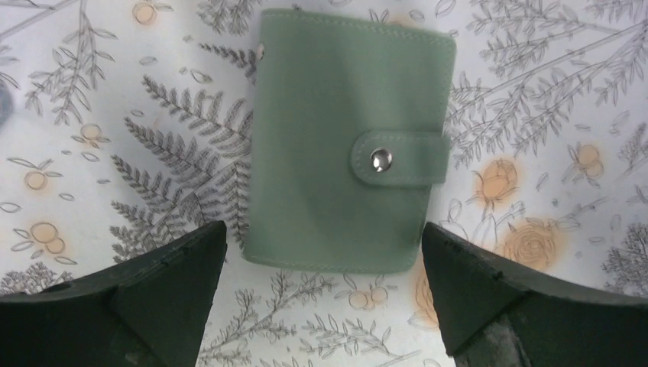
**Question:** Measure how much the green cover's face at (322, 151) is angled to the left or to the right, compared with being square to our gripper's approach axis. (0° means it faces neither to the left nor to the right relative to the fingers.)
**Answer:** to the right by 2°

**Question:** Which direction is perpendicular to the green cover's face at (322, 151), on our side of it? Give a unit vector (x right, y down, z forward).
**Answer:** x=0.03, y=0.19, z=-0.98

